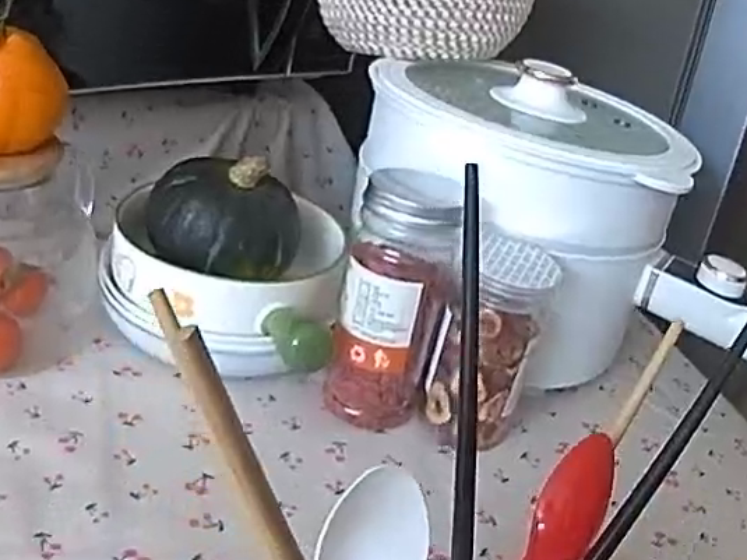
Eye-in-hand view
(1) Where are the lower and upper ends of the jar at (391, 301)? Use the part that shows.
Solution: (366, 429) and (416, 172)
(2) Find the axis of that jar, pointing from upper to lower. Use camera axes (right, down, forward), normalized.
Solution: x=-0.17, y=0.91, z=0.39
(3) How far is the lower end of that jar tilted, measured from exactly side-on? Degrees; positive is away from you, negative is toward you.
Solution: 24
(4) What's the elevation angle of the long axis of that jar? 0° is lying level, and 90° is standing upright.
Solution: 86 degrees.
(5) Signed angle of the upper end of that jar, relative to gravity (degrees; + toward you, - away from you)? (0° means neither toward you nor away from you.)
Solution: -3
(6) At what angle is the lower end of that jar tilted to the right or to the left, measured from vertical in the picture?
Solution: Left by 11 degrees.
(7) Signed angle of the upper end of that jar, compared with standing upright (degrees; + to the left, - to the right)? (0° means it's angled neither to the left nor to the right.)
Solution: 3
